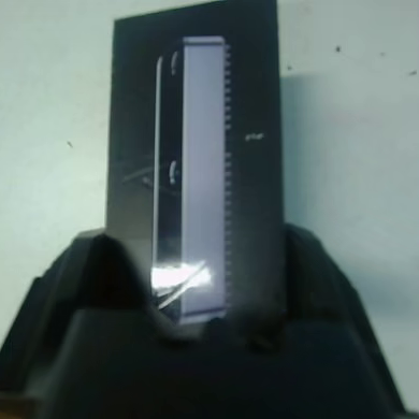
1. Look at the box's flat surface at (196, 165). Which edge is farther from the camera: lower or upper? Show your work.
Normal (right, down, forward): (-0.15, -0.21, -0.96)
Result: the upper edge
